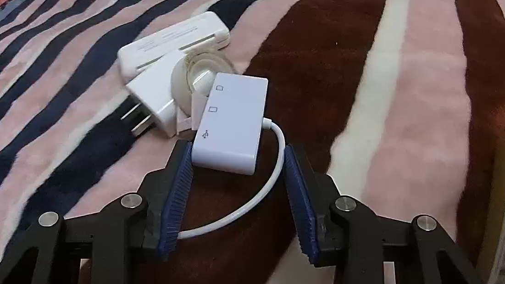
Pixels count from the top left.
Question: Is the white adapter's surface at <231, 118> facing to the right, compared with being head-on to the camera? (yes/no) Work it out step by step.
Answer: Normal (right, down, forward): x=0.18, y=-0.60, z=-0.78
Result: yes

